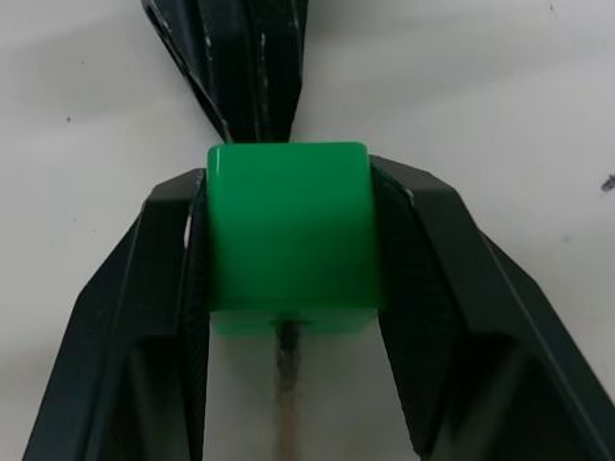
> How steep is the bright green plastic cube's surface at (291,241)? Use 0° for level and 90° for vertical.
1 degree
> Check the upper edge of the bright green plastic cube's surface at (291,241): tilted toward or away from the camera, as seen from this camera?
away
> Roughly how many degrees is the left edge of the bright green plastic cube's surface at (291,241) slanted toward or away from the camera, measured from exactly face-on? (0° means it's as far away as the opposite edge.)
3 degrees toward
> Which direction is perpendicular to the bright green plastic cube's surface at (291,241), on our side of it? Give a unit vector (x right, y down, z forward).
(0.09, -0.22, -0.97)
